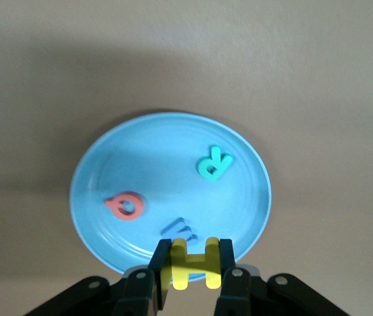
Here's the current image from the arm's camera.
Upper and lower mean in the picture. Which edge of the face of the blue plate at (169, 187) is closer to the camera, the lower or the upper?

Upper

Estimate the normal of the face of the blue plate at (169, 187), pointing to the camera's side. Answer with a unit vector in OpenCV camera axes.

[0.03, 0.37, -0.93]

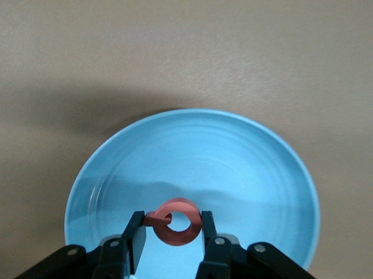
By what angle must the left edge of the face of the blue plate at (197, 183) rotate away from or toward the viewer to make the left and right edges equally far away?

Turn it 5° away from the viewer

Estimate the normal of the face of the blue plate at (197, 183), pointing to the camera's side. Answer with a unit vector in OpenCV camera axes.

[0.03, 0.20, -0.98]

